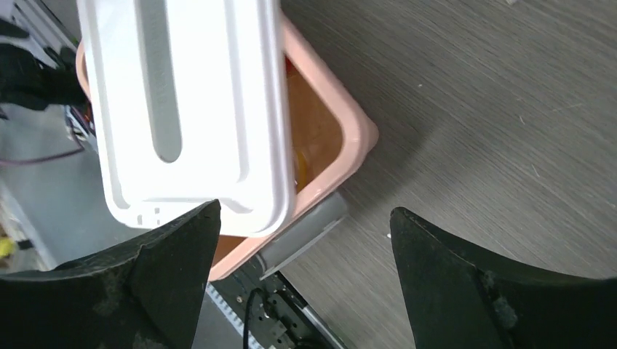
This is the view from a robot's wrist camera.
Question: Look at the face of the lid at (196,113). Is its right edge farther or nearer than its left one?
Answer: nearer

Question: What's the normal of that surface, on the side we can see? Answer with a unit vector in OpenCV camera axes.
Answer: x=-0.45, y=0.11, z=-0.89

